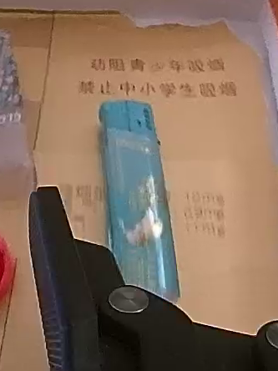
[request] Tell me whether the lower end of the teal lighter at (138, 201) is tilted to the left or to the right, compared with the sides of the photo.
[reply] right
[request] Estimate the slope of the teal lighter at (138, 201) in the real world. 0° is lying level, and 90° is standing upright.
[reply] 4 deg
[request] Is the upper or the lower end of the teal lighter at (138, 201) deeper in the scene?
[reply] upper
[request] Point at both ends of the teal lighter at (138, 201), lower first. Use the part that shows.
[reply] (151, 304) and (121, 98)
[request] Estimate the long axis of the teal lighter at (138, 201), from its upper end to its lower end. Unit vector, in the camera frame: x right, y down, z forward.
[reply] x=0.15, y=0.91, z=-0.38
